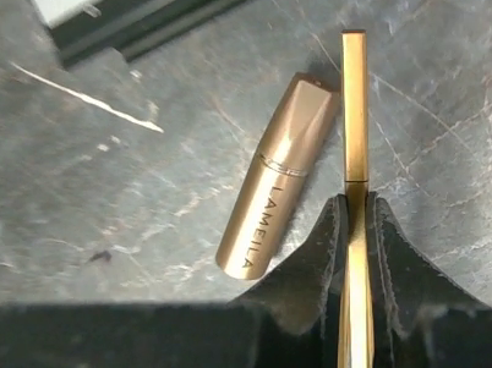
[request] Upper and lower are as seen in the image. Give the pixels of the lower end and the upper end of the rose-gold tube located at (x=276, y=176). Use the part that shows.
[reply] (x=236, y=278) and (x=314, y=78)
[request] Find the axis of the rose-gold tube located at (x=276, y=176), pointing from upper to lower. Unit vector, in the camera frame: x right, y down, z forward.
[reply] x=-0.32, y=0.88, z=0.34
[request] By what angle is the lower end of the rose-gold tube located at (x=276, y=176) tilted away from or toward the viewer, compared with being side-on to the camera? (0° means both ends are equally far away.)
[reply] away from the viewer by 19 degrees
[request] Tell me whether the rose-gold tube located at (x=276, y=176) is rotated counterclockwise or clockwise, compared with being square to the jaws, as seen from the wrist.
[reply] clockwise
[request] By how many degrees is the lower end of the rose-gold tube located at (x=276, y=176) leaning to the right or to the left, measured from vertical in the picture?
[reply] to the left by 21 degrees
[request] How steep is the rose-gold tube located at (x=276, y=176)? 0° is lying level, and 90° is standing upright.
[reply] 2 degrees
